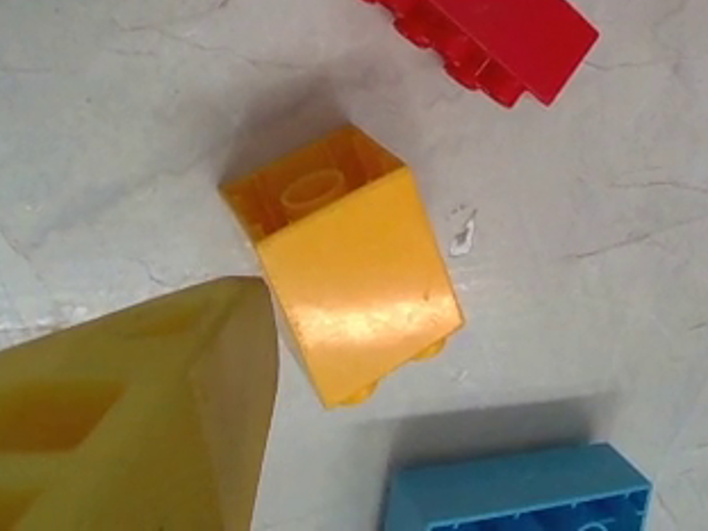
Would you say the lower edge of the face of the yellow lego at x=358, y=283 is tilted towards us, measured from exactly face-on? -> Nope.
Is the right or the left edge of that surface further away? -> Right.
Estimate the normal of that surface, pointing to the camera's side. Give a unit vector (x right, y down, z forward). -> (0.35, 0.38, -0.86)
